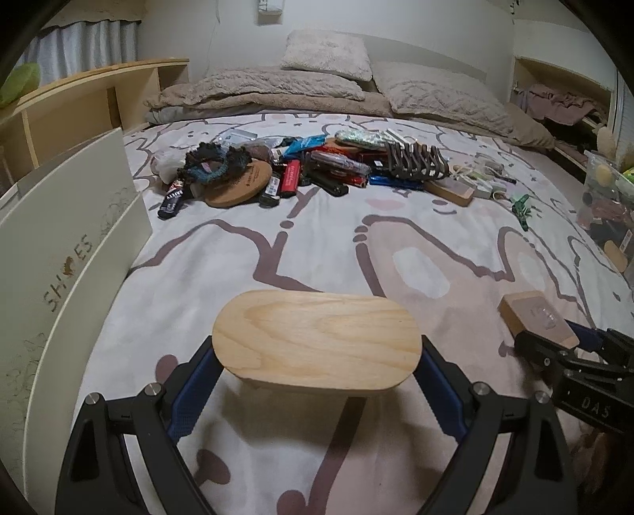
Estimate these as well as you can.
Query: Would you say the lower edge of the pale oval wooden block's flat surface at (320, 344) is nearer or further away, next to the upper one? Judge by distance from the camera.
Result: Nearer.
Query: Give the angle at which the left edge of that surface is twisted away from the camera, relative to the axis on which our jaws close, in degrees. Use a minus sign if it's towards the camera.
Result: 1
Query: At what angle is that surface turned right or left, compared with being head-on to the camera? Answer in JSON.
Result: {"direction": "right", "degrees": 1}
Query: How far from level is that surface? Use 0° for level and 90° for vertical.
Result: 8°.
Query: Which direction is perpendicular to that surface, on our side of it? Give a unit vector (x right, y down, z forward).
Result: (0.00, -0.63, -0.77)
